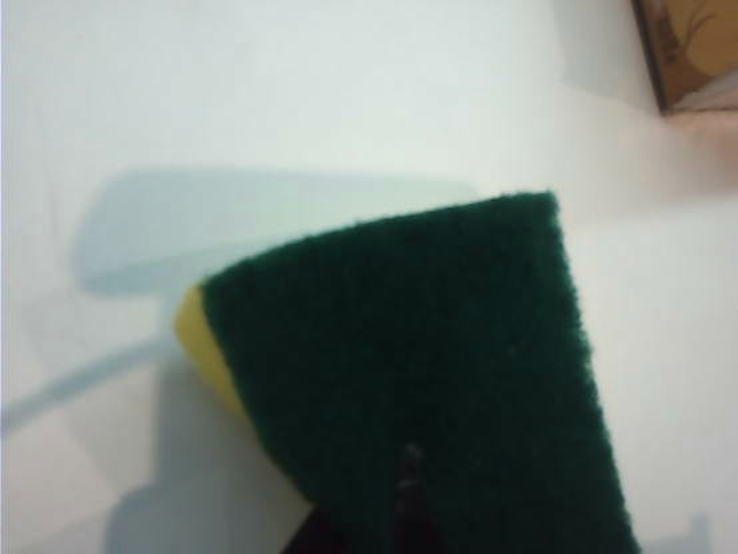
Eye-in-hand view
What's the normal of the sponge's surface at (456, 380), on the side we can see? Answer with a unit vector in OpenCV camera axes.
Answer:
[0.16, -0.04, -0.99]
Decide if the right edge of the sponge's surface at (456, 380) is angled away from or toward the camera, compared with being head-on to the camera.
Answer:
Away.
